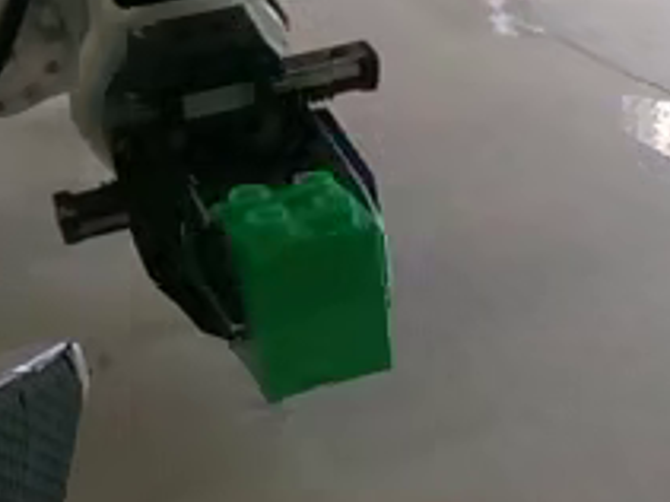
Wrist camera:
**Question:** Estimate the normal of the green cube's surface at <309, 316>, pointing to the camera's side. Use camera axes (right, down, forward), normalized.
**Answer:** x=0.24, y=0.44, z=-0.86

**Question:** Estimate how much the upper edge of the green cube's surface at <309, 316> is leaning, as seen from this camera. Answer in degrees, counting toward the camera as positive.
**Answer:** 30

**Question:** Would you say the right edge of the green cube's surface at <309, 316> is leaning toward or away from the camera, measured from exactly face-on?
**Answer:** away from the camera

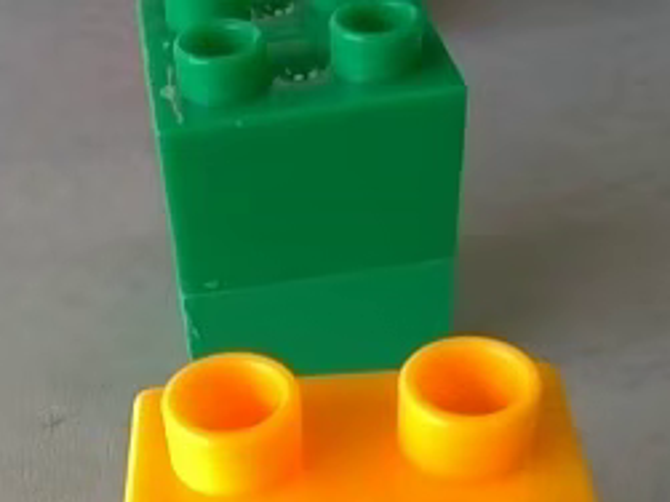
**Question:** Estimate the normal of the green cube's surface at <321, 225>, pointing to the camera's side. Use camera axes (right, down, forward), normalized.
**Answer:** x=0.14, y=0.57, z=-0.81

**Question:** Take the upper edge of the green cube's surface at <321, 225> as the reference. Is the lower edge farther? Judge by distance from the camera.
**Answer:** yes

